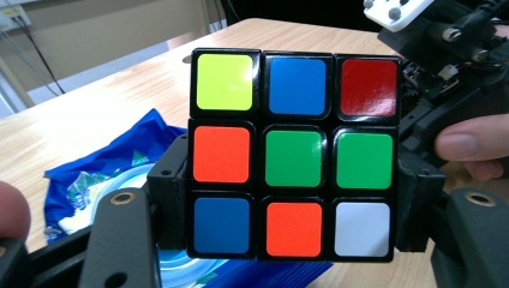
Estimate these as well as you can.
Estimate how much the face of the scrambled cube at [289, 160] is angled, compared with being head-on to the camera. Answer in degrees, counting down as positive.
5

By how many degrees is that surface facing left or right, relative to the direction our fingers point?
3° left

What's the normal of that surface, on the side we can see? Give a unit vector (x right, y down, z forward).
(-0.05, 0.03, -1.00)

